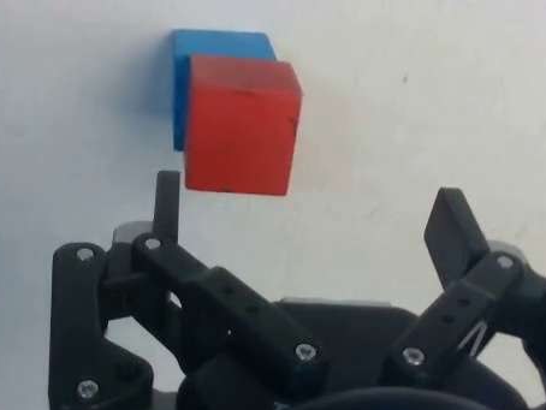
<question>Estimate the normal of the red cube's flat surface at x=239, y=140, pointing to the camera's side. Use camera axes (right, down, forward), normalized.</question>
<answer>(0.08, 0.53, -0.84)</answer>
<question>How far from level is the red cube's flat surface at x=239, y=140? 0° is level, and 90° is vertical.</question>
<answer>6 degrees</answer>
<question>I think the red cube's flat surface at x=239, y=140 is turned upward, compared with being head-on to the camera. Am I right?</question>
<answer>no</answer>
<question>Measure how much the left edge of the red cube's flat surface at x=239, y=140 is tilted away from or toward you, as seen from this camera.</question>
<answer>toward by 3 degrees</answer>
